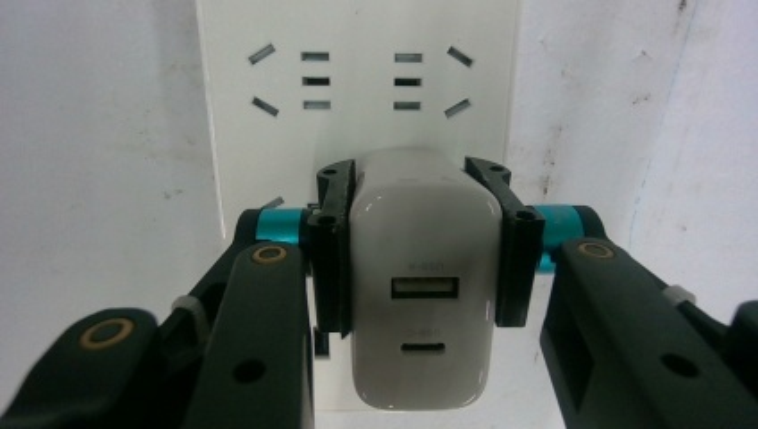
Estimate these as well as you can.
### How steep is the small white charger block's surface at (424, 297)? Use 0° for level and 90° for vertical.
2°.

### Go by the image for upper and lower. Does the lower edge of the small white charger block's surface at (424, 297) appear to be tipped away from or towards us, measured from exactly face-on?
Away from us.

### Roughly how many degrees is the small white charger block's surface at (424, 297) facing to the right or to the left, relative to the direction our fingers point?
1° to the right.

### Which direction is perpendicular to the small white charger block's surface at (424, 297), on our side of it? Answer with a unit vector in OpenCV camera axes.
[0.02, 0.26, -0.97]

